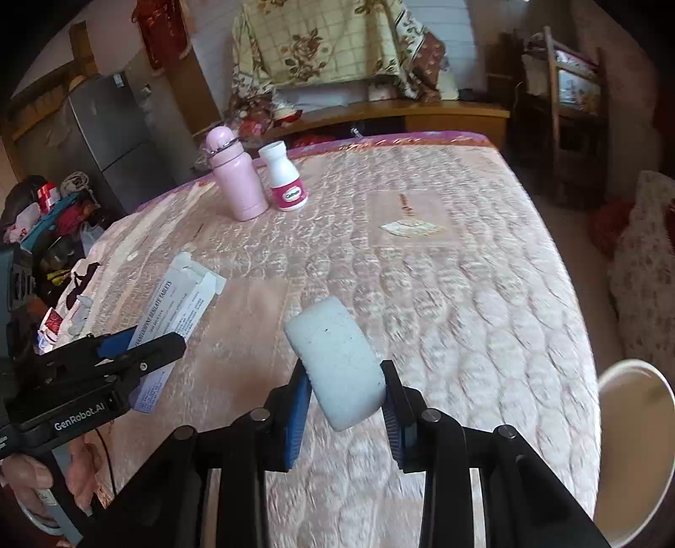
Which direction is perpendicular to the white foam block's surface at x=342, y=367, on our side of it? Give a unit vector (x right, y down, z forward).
[-0.01, -0.58, -0.82]
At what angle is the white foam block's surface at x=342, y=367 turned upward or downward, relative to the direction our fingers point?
45° upward
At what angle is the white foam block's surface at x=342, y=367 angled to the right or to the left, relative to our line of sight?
1° to the right
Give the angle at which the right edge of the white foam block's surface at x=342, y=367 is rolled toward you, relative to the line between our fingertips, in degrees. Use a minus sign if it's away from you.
0
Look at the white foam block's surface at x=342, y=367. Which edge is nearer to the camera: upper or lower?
the lower edge
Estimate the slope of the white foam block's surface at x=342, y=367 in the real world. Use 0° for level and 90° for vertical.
17°
